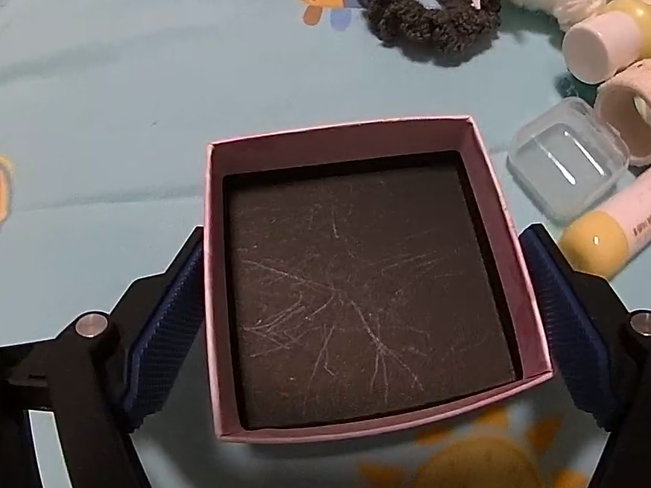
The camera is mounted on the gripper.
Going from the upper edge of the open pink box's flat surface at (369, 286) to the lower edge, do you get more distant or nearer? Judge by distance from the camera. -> Nearer.
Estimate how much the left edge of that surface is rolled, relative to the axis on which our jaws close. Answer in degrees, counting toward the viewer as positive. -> -1
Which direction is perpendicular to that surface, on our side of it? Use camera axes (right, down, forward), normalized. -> x=-0.10, y=-0.38, z=-0.92
